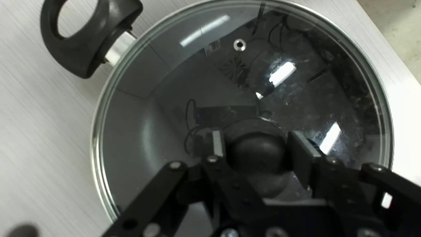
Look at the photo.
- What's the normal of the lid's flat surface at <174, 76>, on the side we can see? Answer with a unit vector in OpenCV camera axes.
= (-0.04, 0.09, -1.00)
